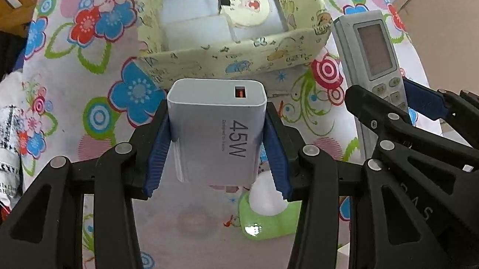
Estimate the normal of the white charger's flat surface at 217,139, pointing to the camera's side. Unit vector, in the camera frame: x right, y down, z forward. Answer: (0.00, 0.60, -0.80)
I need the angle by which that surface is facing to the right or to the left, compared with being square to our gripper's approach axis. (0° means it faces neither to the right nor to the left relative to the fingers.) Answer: 6 deg left.
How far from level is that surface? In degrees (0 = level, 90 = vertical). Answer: 41 deg.
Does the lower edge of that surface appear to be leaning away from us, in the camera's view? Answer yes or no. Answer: Yes.
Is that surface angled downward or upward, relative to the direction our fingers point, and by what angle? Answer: 1 deg up.
